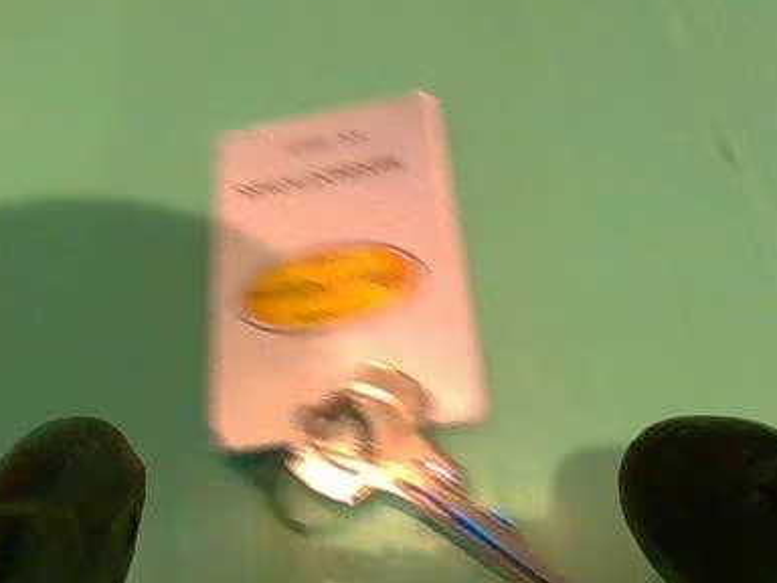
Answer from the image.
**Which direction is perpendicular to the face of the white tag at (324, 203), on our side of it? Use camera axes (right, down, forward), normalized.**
[-0.18, -0.60, -0.78]

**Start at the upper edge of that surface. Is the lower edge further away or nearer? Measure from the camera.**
nearer

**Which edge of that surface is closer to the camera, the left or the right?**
the right edge

